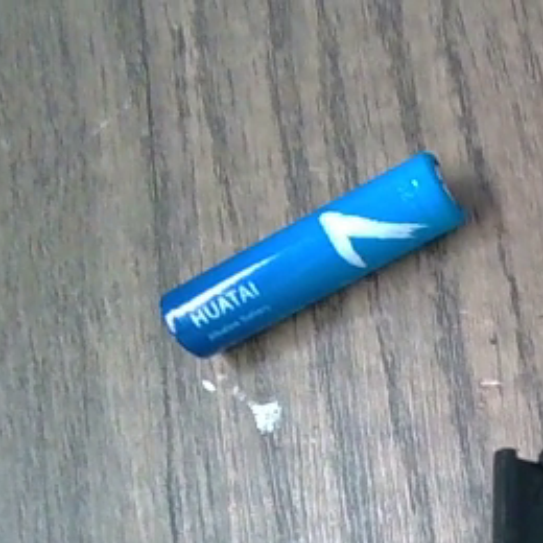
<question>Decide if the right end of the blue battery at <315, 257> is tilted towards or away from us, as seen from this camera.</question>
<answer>Towards.</answer>
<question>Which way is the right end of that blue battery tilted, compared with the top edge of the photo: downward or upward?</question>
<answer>Up.</answer>
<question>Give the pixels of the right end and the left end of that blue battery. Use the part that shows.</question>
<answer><450, 185> and <172, 334></answer>
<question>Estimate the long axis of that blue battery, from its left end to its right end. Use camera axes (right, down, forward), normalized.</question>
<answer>(0.81, -0.48, -0.34)</answer>
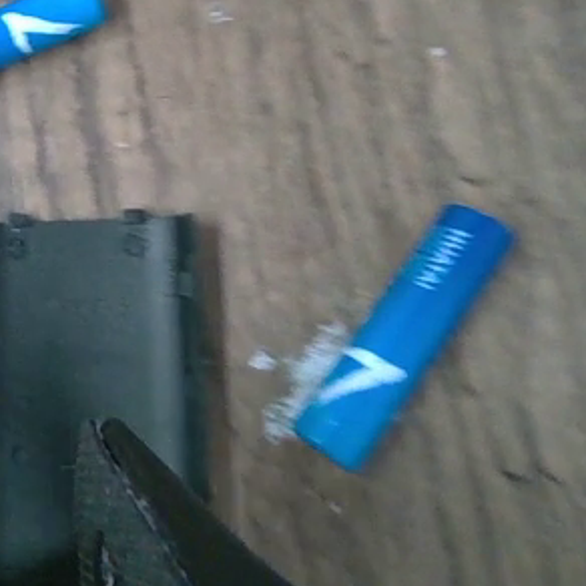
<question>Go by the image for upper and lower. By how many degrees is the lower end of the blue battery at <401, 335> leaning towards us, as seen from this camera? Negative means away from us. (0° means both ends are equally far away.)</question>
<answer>9</answer>
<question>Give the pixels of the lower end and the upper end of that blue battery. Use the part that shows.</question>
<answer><322, 452> and <483, 213></answer>
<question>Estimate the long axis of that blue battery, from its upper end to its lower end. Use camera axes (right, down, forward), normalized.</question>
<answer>(-0.54, 0.84, -0.12)</answer>
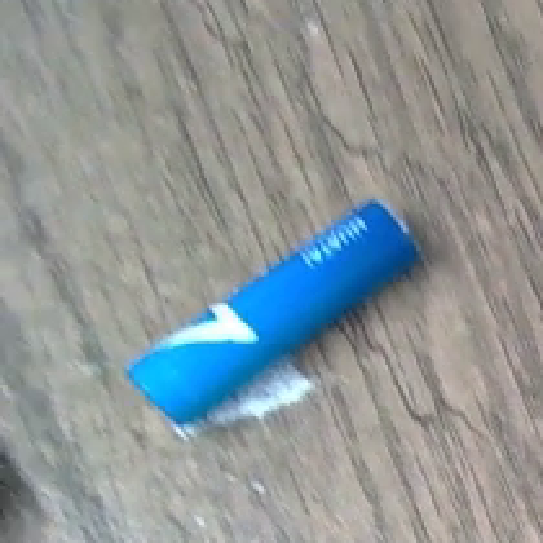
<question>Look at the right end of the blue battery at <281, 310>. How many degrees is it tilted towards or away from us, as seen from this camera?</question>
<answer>4° away.</answer>
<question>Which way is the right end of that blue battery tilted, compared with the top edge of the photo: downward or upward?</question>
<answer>Up.</answer>
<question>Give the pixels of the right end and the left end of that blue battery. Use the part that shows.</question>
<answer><403, 224> and <152, 401></answer>
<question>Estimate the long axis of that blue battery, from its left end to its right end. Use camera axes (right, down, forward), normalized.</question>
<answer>(0.79, -0.61, 0.08)</answer>
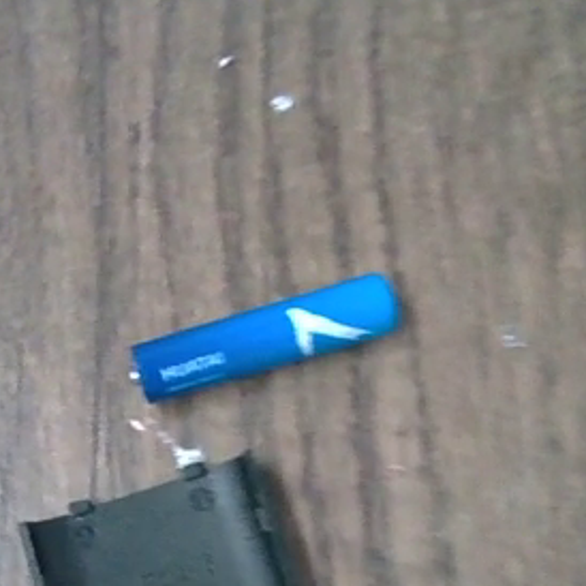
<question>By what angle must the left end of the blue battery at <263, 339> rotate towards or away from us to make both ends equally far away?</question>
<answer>Turn it 8° away from us.</answer>
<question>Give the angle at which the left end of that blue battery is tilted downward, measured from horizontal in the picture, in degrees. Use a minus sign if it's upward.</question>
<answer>16</answer>
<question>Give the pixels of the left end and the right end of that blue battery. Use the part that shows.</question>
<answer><135, 377> and <398, 299></answer>
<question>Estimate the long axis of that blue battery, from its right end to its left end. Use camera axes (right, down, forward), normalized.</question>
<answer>(-0.95, 0.26, -0.18)</answer>
